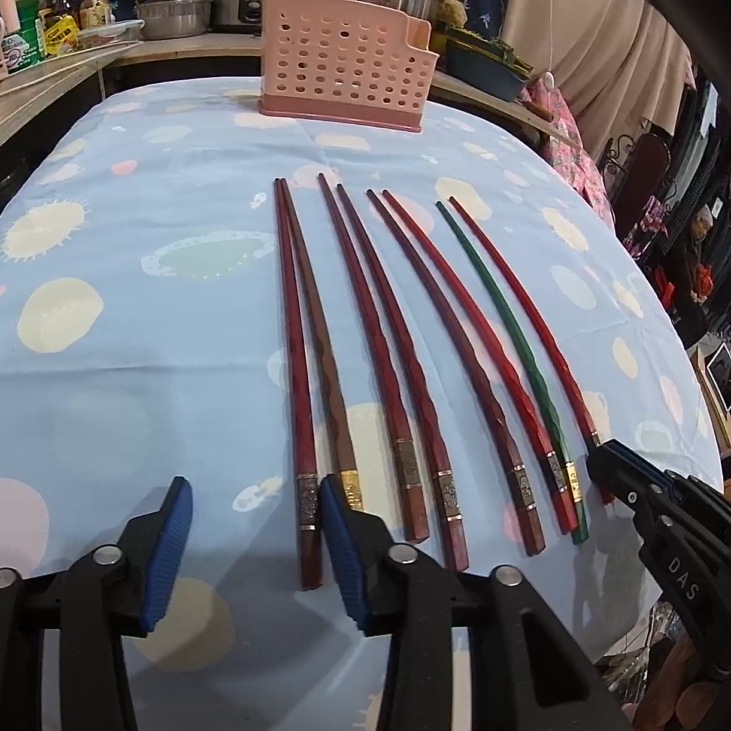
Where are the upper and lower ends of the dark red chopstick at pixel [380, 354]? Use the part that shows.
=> [319, 174] and [418, 541]
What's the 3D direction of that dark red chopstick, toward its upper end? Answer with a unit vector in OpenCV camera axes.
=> x=-0.20, y=-0.84, z=0.50
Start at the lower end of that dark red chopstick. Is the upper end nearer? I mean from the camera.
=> no
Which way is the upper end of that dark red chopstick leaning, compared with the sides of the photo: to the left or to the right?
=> to the left
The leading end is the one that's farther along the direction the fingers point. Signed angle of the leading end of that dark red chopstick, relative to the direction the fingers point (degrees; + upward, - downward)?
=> 46
